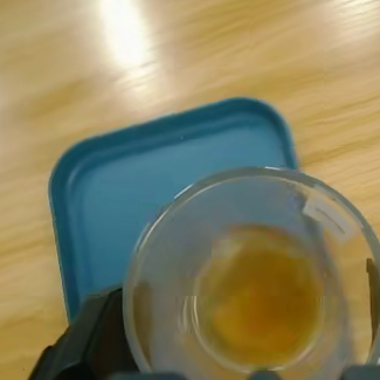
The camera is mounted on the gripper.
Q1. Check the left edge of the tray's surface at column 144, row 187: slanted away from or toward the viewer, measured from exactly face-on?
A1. Away

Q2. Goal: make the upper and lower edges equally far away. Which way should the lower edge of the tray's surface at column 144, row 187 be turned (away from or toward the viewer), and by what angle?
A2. Turn it away from the viewer by 24 degrees

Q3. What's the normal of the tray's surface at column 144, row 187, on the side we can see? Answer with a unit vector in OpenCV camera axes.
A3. x=-0.31, y=-0.38, z=-0.87

